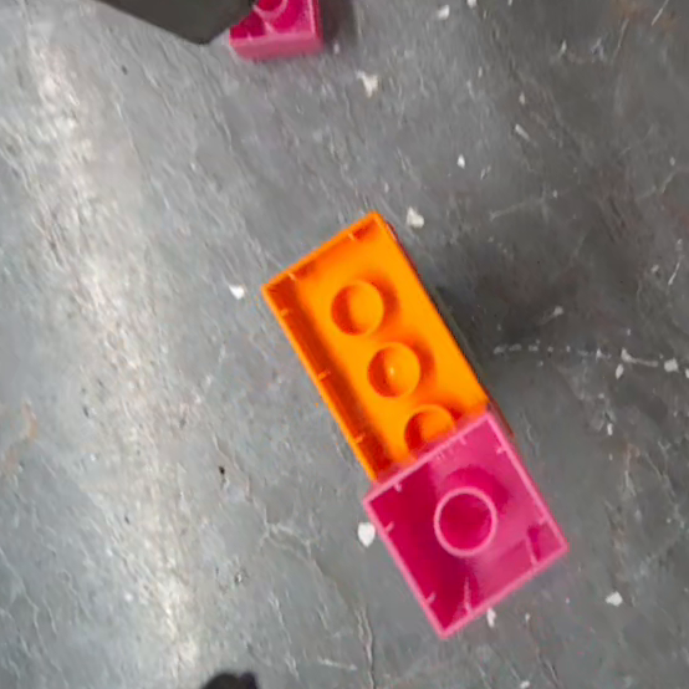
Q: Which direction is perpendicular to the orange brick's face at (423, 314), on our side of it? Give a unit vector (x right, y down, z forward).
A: (-0.18, 0.00, -0.98)
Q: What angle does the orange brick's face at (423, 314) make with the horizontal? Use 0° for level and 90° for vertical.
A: 5°
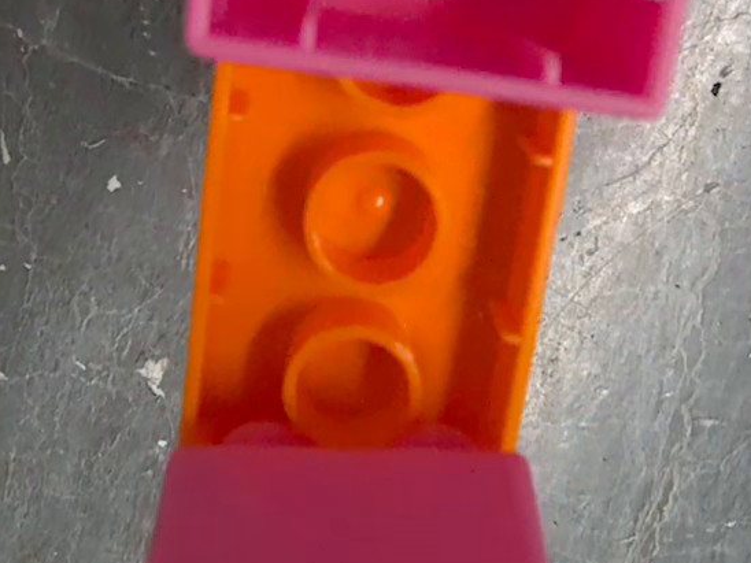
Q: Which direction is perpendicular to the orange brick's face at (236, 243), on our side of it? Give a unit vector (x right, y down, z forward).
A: (0.04, 0.34, -0.94)
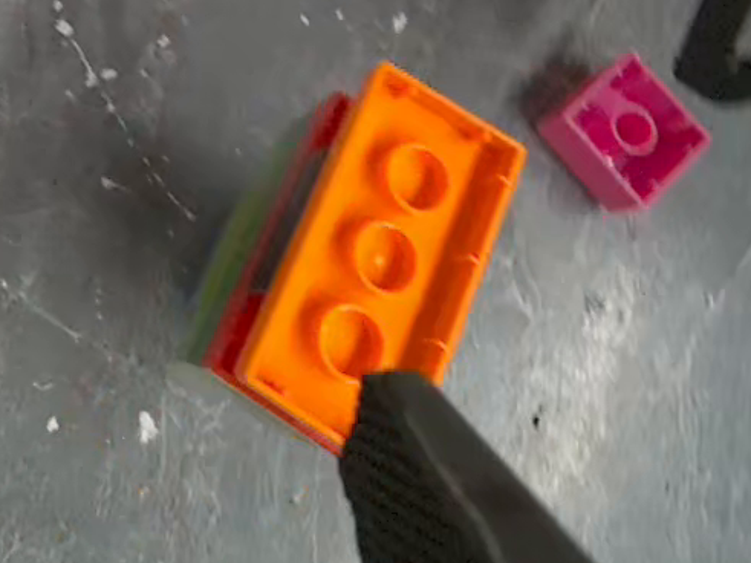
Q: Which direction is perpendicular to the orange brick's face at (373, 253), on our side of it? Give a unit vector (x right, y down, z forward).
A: (0.33, -0.05, -0.94)
